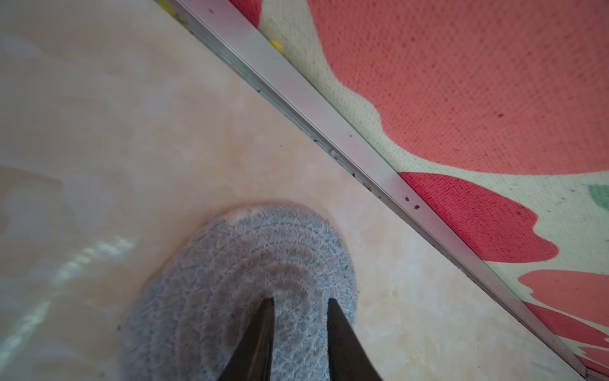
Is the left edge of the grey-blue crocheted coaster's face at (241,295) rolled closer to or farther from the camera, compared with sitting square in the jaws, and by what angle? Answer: Closer by 28 degrees
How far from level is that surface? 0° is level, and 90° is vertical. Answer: 2 degrees
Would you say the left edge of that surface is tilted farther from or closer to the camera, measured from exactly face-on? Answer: Closer
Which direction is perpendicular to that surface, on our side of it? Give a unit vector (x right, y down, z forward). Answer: [0.49, -0.05, -0.87]
